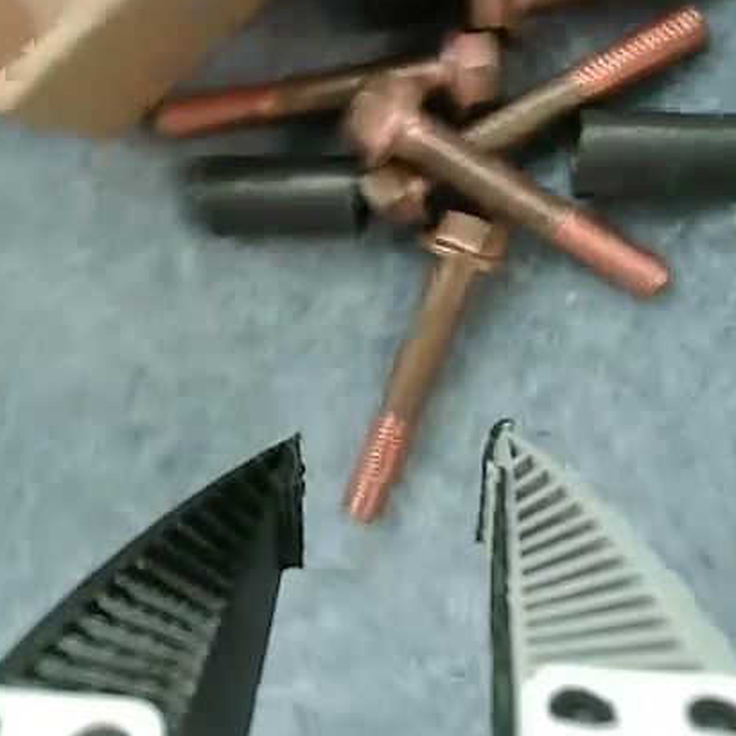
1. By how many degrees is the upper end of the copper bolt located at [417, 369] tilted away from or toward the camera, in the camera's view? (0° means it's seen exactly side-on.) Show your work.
Ends: upper [478, 218]; lower [356, 519]
Axis, lower to upper (right, down, forward): [0.34, -0.89, -0.32]
Result: 18° toward.
